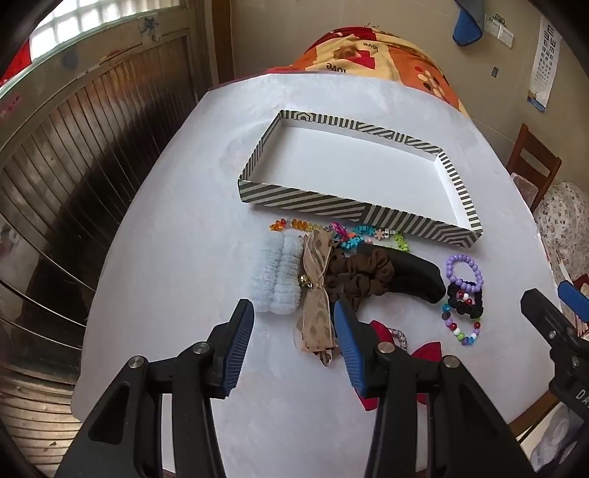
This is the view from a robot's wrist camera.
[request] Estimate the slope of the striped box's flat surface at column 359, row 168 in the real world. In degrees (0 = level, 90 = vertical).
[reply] 1°
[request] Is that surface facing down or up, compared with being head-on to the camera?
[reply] up
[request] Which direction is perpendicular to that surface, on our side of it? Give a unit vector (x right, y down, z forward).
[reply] x=0.06, y=-0.54, z=-0.84
